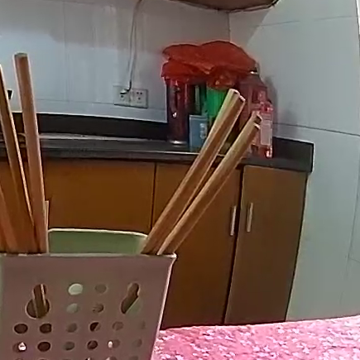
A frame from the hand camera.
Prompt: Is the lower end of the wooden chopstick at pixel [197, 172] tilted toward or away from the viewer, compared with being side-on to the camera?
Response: away

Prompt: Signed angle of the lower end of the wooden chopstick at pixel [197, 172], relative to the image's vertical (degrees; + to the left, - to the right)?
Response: 30

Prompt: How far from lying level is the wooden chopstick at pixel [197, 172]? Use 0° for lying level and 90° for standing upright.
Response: 64 degrees

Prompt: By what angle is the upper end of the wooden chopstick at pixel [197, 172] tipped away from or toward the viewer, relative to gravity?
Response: 8 degrees toward

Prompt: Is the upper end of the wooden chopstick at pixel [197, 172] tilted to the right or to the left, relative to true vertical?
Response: right

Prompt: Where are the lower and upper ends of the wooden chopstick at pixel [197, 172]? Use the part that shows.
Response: [150, 250] and [240, 93]

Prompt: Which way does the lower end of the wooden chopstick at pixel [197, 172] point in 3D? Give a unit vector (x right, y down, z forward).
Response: (-0.51, 0.83, 0.22)

